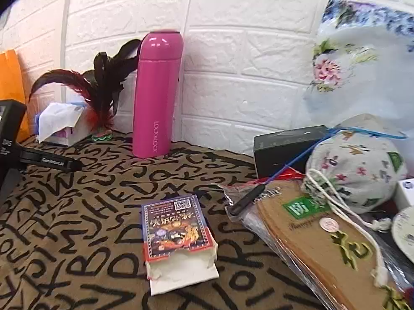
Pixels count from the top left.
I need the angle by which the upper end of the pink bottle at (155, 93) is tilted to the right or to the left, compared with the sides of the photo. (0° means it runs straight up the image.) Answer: 3 deg right
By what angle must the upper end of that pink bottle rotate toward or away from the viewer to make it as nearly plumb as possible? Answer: turn it 2 deg toward the viewer
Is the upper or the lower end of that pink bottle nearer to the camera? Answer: upper
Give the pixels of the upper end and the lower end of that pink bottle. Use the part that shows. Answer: (161, 30) and (154, 156)
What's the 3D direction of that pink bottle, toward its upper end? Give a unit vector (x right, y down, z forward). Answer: x=0.02, y=-0.93, z=-0.36
